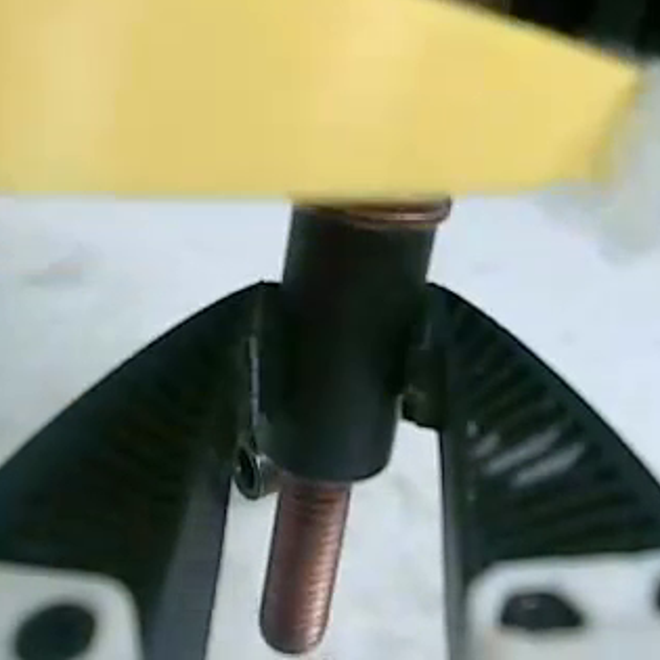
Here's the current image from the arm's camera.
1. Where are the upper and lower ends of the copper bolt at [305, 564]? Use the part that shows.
[319, 480] and [291, 653]
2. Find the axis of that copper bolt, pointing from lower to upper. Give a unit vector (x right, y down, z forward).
(0.14, -0.86, -0.48)
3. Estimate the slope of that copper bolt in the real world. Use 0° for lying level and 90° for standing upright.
75 degrees
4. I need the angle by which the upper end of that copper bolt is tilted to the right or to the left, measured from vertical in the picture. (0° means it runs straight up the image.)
9 degrees right
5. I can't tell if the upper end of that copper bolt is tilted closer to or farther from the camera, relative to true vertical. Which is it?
farther
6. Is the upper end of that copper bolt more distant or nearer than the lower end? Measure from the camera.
nearer
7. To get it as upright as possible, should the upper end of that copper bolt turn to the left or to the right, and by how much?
turn it 8 degrees right
